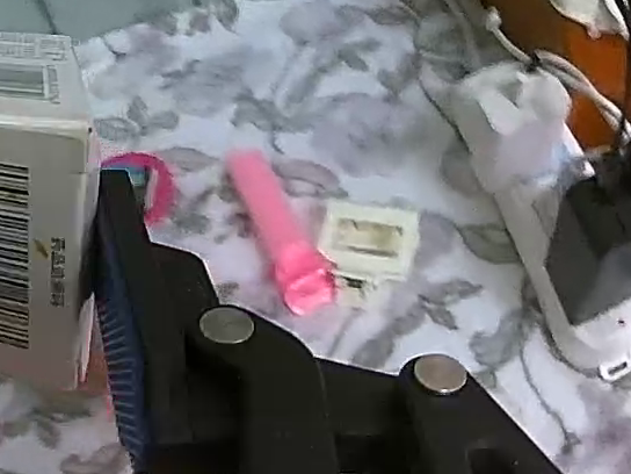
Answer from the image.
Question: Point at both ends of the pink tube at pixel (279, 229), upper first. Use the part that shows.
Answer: (237, 147) and (318, 311)

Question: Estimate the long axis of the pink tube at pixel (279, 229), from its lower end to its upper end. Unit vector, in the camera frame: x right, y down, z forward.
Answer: [-0.40, -0.71, 0.59]

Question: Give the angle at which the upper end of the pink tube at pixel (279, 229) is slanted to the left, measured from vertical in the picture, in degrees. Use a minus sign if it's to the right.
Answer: 26

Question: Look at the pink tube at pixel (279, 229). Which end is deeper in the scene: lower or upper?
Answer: Upper

